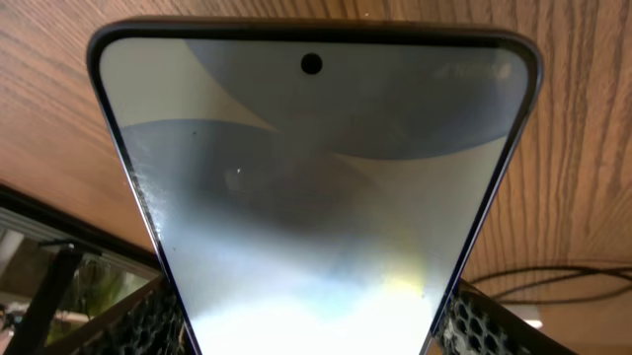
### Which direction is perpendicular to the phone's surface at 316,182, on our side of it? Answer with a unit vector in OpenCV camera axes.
[-0.05, 0.51, -0.86]

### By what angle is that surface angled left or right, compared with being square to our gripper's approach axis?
2° left.

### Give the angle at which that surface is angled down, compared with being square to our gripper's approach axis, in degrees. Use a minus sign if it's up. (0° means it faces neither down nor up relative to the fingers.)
5

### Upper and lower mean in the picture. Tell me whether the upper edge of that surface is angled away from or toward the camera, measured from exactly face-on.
Toward.

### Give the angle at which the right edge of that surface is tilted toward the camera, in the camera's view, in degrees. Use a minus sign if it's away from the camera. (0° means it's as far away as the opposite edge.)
3

